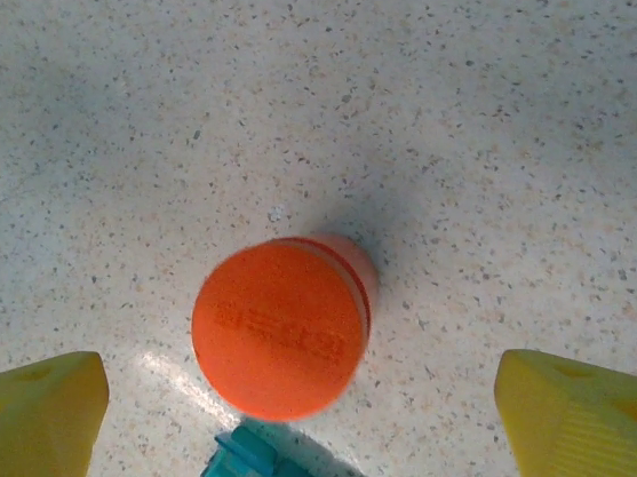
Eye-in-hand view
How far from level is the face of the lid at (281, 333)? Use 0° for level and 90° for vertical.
2 degrees

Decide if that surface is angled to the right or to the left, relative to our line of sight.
Left

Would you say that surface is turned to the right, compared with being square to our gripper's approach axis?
No

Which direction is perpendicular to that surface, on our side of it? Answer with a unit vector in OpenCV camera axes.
[-0.17, -0.01, -0.99]

